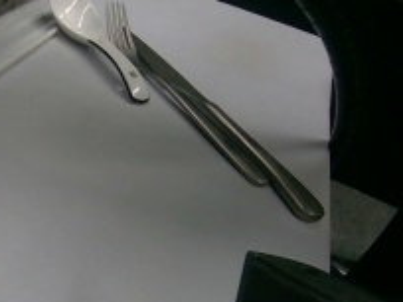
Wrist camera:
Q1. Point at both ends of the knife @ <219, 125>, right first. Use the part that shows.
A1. <319, 218> and <128, 41>

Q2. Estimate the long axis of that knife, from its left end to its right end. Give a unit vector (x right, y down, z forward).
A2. [0.59, 0.65, -0.48]

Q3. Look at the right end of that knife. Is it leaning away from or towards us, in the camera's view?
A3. Towards us.

